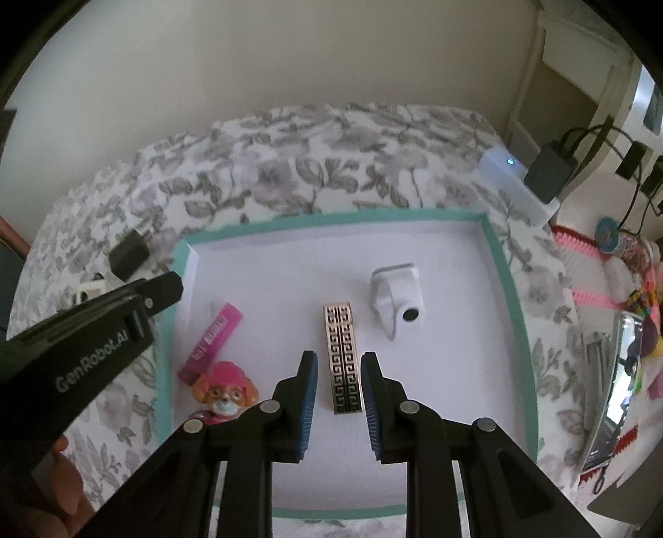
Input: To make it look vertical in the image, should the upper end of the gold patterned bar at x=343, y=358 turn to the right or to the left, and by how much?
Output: Turn it 7 degrees right
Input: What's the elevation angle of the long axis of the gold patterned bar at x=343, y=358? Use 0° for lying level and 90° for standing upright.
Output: 2 degrees
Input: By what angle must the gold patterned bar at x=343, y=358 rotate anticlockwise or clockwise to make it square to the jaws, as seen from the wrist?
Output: Turn it 8 degrees clockwise
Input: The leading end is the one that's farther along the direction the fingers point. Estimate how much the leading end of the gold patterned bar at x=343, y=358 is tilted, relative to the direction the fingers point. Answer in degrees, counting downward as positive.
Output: -53
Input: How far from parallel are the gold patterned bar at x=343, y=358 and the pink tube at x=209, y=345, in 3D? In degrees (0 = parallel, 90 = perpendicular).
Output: 40 degrees
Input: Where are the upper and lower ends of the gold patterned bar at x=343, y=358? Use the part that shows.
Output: x=337, y=303 and x=350, y=413
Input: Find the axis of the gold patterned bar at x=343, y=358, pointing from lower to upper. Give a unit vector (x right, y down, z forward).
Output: (-0.10, -0.89, 0.45)
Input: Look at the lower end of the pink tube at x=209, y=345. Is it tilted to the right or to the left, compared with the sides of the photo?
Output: Left
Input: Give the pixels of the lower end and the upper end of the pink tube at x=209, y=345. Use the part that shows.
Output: x=184, y=383 and x=236, y=308
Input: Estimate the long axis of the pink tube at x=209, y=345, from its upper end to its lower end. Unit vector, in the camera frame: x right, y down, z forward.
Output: (-0.56, 0.76, -0.33)
